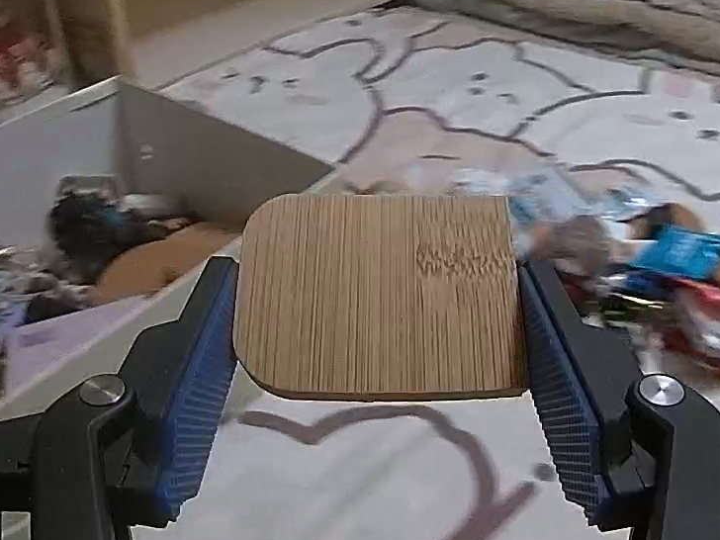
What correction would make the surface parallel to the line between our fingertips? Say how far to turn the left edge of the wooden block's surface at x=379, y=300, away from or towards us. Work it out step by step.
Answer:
Normal (right, down, forward): x=0.01, y=-0.38, z=-0.93
Line between the fingertips: x=1.00, y=0.01, z=-0.03
Result: Turn it 2 degrees away from us
